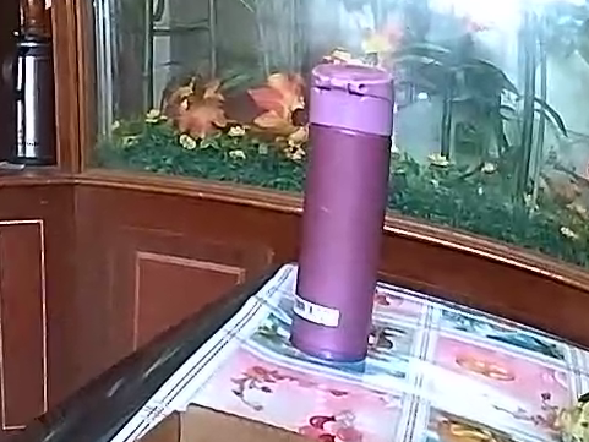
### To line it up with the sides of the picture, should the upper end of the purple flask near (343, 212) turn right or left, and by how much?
Turn it 5 deg left.

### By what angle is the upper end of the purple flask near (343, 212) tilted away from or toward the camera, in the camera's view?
9 deg toward the camera.

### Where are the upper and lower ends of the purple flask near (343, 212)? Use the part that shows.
(351, 60) and (325, 364)

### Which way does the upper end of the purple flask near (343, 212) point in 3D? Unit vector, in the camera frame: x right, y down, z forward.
(0.11, -0.98, -0.17)

